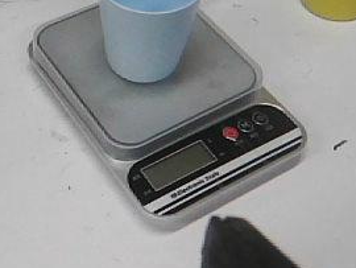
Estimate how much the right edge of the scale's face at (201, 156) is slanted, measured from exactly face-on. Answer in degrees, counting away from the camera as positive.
14
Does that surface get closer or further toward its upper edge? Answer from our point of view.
further
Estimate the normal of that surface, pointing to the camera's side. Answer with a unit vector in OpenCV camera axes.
(0.18, -0.54, -0.82)
